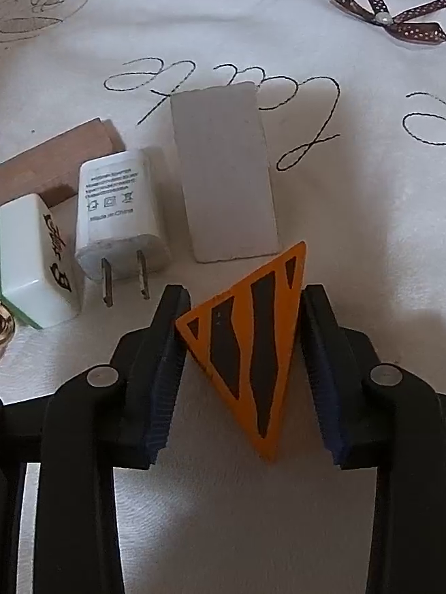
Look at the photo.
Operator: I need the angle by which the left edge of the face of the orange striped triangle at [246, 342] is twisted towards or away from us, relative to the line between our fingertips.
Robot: 2 deg away
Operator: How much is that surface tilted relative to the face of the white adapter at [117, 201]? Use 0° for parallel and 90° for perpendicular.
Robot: 10 deg
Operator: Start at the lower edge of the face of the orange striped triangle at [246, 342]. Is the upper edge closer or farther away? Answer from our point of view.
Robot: farther away
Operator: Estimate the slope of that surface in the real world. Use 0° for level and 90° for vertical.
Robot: 9 deg
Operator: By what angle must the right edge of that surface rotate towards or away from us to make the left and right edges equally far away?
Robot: turn it 2 deg away from us
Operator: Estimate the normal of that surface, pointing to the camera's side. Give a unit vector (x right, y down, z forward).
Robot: x=-0.08, y=-0.28, z=-0.96
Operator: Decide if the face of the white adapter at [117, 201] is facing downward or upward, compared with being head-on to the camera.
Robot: up
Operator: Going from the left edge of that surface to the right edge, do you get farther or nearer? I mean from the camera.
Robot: nearer
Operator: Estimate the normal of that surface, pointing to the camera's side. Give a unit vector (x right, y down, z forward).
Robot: x=-0.14, y=-0.44, z=-0.89
